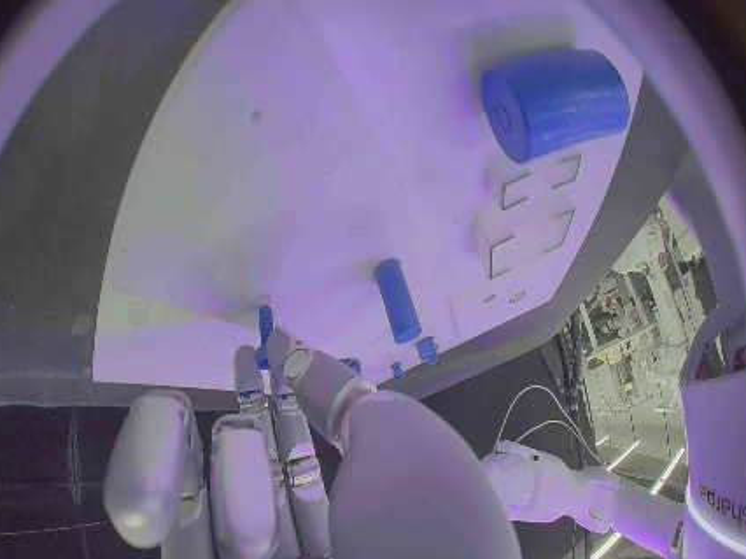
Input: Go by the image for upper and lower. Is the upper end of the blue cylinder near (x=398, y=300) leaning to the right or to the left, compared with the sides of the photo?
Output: Left
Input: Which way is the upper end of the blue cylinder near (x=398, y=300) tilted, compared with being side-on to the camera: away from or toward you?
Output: Away
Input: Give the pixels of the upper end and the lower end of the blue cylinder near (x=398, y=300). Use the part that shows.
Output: (x=384, y=261) and (x=411, y=340)
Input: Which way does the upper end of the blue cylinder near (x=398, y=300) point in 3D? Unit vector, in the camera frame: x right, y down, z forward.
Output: [-0.29, -0.73, 0.61]
